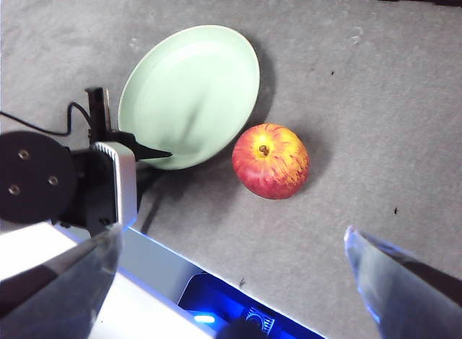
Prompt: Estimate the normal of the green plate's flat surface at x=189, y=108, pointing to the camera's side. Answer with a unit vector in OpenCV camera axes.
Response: [-0.40, -0.31, -0.86]

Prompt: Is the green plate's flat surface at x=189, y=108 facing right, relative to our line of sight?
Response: No.

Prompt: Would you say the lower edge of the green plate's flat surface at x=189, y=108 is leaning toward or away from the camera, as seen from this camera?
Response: Toward.

